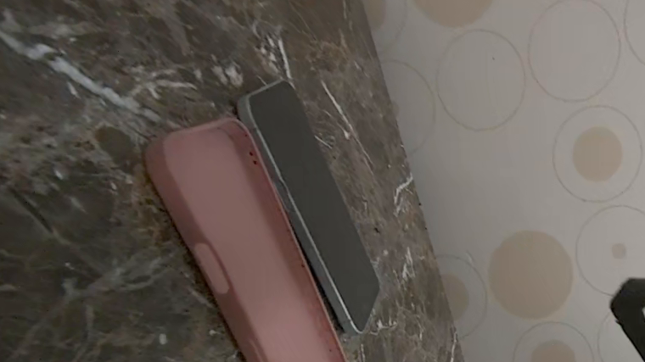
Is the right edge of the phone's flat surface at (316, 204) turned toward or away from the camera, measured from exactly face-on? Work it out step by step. Normal (right, down, forward): x=0.87, y=-0.31, z=-0.39
Result: away
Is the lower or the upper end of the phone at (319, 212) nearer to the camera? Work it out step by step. Ends: upper (265, 86); lower (368, 328)
Axis, lower to upper (right, down, forward): x=-0.37, y=-0.92, z=-0.10
Result: upper
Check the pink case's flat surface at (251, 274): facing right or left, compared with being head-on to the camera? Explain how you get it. Normal (right, down, forward): x=0.89, y=-0.25, z=-0.37
Result: right
